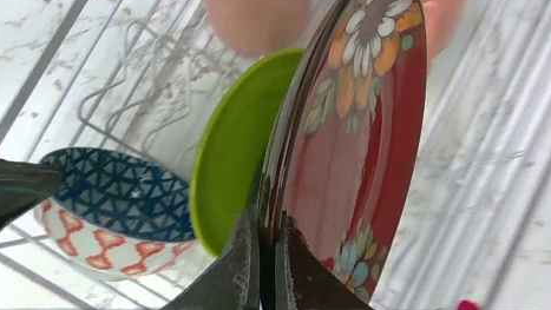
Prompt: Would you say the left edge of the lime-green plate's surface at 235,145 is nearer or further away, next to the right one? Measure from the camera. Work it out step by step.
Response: Normal (right, down, forward): [0.69, 0.29, -0.67]
Result: Nearer.

